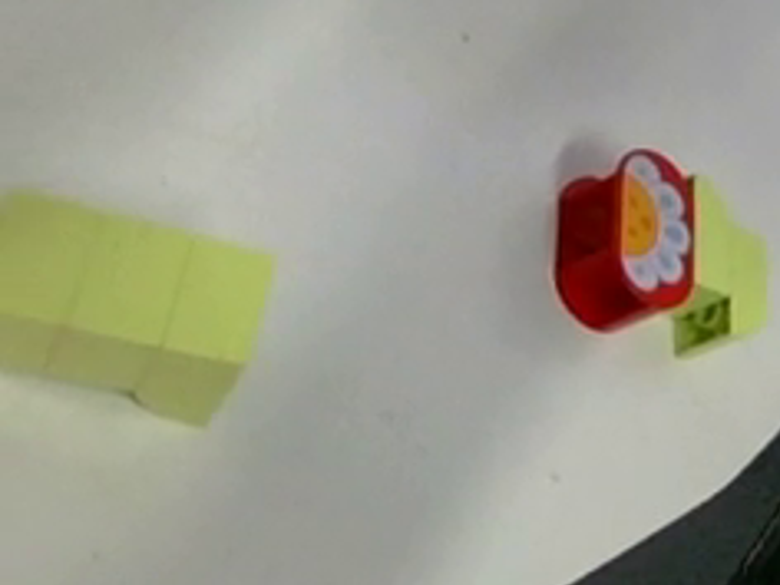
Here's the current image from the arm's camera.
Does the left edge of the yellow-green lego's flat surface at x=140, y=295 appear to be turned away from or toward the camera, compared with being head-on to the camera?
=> Toward
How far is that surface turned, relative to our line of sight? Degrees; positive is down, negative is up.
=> -19
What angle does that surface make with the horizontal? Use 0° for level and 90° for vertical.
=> 16 deg
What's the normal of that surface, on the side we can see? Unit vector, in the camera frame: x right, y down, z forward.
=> (0.30, -0.33, -0.90)
